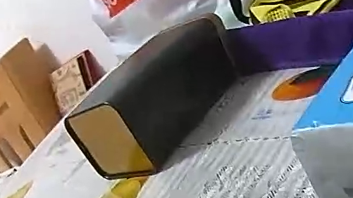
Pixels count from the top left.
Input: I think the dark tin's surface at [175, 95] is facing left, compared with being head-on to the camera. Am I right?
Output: No.
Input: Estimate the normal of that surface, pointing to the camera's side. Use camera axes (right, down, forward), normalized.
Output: [0.65, -0.10, -0.75]
